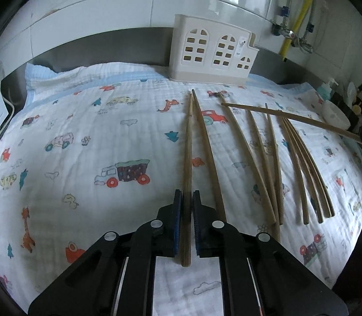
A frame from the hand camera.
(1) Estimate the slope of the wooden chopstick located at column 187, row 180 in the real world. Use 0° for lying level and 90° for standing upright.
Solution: 1 deg
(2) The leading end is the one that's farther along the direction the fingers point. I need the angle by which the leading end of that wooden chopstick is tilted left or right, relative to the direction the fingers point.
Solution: Right by 2 deg
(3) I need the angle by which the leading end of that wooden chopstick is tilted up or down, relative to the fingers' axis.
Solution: Up by 37 deg
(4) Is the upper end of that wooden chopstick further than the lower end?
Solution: Yes
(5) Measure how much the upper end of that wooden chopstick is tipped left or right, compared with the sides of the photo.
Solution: Right by 2 deg
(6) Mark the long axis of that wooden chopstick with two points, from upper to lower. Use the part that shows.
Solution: column 190, row 93 and column 184, row 266
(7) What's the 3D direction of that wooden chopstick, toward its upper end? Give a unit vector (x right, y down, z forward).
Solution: (0.06, -0.79, 0.61)
